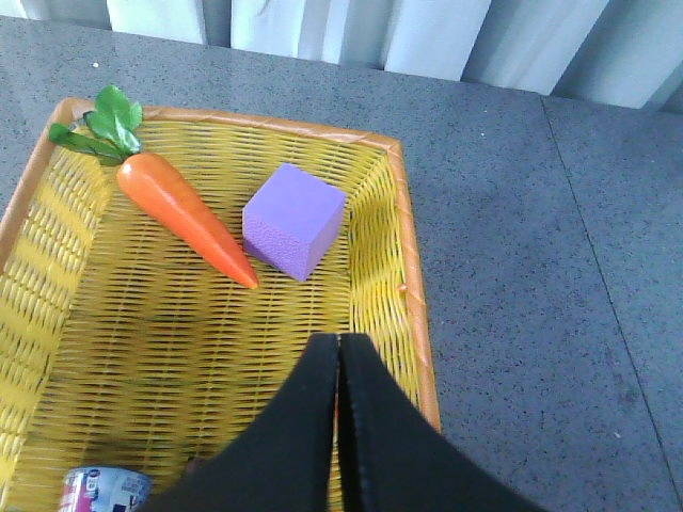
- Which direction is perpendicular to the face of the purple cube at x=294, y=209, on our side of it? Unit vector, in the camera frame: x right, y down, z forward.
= (0.16, -0.52, -0.84)
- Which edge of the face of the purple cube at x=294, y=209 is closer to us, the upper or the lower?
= Lower
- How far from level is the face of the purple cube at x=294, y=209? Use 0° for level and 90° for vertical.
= 3 degrees
